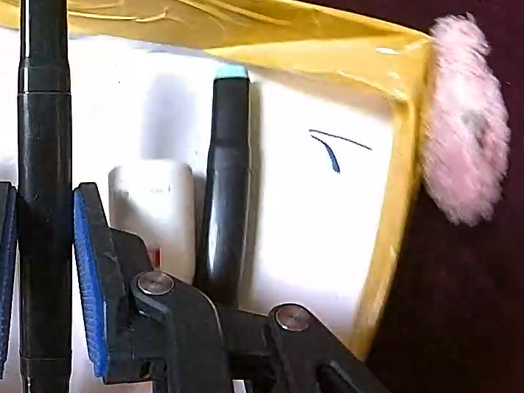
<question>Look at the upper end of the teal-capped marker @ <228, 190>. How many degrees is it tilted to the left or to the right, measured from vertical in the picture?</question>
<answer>3° right</answer>
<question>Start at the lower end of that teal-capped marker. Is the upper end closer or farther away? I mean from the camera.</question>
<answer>farther away</answer>
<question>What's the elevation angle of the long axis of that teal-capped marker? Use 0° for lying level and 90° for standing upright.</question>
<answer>1°</answer>
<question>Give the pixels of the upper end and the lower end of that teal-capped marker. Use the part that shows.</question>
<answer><230, 77> and <217, 302></answer>
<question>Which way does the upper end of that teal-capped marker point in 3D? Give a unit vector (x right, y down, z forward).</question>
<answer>[0.02, -0.99, 0.14]</answer>
